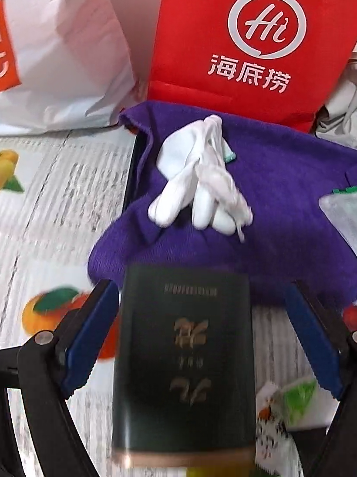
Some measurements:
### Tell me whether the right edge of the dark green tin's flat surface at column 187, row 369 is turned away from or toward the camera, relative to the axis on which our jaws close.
away from the camera

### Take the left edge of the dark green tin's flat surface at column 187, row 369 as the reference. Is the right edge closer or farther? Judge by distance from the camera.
farther

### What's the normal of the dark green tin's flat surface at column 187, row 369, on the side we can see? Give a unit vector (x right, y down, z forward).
(0.15, -0.48, -0.87)

